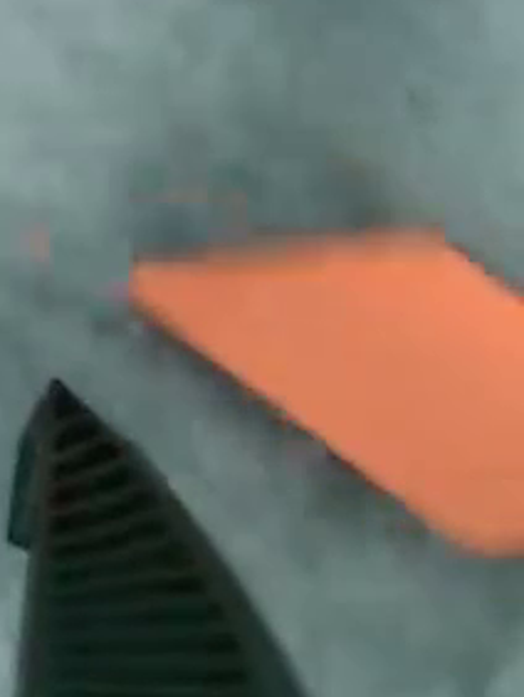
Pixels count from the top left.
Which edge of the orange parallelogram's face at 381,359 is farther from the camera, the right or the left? right
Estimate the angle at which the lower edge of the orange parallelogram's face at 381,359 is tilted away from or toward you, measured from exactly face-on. 5° away
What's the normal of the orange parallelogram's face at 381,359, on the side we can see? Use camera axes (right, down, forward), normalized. [0.29, 0.08, -0.95]
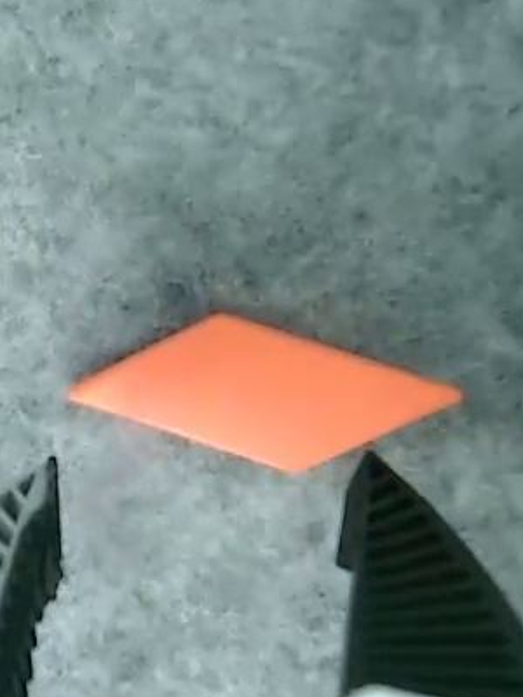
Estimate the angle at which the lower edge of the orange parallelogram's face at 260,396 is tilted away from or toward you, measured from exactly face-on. 13° away
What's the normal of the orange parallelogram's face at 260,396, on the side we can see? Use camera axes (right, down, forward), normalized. [0.06, 0.17, -0.98]
